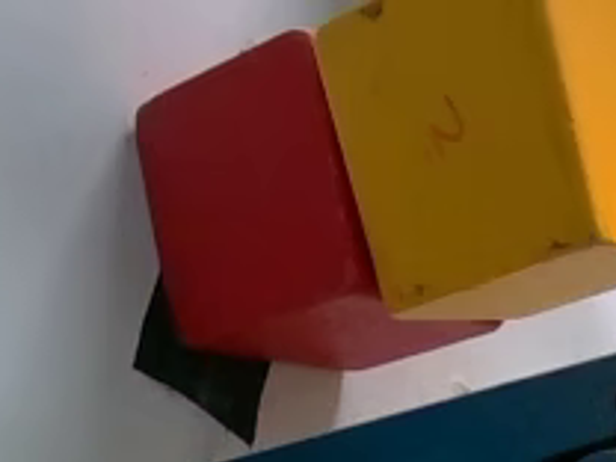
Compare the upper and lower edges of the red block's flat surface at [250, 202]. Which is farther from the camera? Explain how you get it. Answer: Normal (right, down, forward): x=-0.67, y=-0.13, z=-0.73
Result: the upper edge
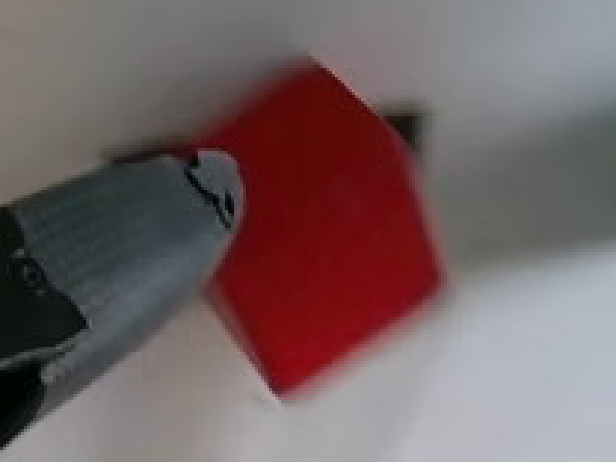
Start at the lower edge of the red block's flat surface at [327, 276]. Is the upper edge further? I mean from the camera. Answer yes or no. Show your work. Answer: Normal (right, down, forward): x=0.39, y=0.44, z=-0.80
Result: no
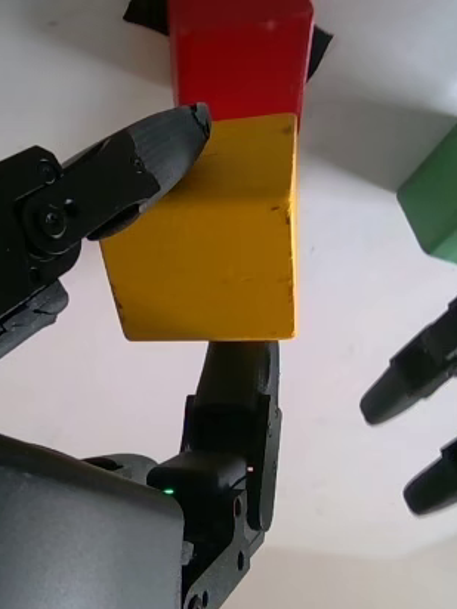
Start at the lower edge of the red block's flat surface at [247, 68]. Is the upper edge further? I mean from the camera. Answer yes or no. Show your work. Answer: Normal (right, down, forward): x=0.11, y=0.69, z=-0.72
Result: no
